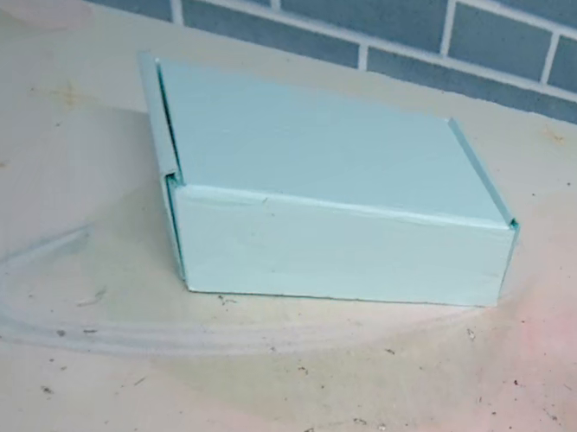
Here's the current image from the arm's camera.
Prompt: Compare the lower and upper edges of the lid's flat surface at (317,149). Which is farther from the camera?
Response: upper

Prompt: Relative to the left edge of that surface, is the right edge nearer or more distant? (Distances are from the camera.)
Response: more distant

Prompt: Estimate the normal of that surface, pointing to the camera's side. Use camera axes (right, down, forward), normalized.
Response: (0.07, -0.87, -0.48)

